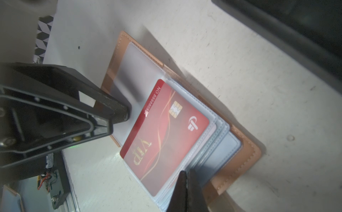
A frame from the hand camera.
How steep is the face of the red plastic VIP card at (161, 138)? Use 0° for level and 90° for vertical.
5 degrees
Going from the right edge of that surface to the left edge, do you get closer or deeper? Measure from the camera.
deeper
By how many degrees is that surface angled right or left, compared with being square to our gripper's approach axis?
left by 28 degrees
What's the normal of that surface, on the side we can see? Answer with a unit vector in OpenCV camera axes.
(-0.48, -0.01, -0.88)
